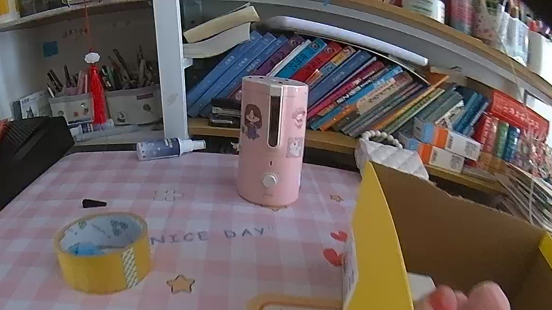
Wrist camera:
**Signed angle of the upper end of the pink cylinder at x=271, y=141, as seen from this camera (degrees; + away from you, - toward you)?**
-16

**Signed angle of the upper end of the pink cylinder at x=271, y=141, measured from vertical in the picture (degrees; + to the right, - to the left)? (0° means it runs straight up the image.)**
3

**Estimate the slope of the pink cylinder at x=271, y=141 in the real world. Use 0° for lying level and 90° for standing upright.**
89 degrees

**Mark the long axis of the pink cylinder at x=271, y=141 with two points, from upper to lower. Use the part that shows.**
x=274, y=77 and x=266, y=205

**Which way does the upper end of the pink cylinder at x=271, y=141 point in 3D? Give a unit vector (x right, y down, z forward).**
(0.10, -0.95, -0.31)

